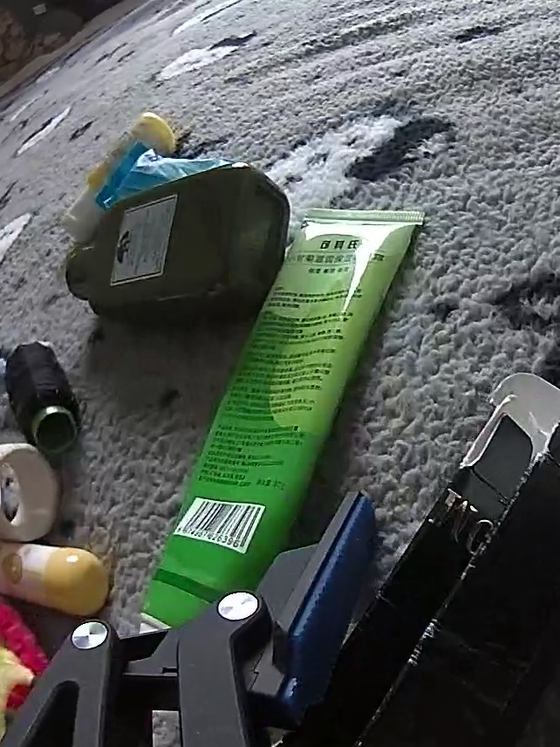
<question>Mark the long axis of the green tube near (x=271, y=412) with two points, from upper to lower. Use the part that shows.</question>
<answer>(x=387, y=194) and (x=182, y=640)</answer>
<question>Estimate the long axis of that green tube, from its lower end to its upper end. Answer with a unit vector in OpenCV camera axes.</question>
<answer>x=0.41, y=-0.80, z=0.45</answer>
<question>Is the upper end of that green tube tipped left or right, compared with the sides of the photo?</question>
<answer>right</answer>
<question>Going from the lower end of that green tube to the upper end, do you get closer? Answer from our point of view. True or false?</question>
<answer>false</answer>
